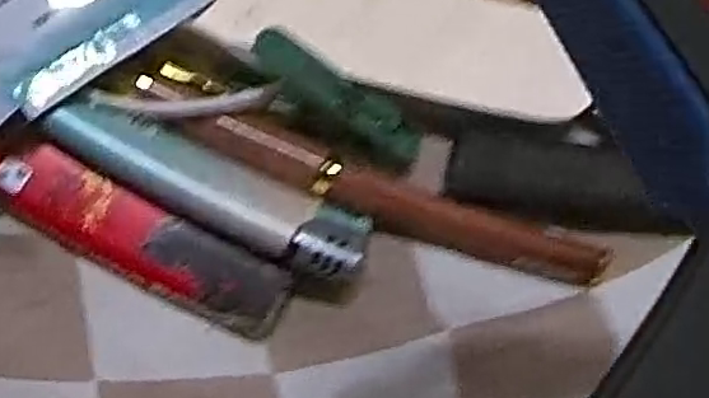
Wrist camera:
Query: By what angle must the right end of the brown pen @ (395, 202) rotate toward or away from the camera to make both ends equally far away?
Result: Turn it toward the camera by 10°.
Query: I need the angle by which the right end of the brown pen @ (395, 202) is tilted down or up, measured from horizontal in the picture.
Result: Down by 21°.
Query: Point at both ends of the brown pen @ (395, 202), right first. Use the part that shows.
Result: (606, 270) and (190, 111)
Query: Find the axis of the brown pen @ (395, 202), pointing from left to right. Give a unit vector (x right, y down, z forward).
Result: x=0.90, y=0.42, z=0.11
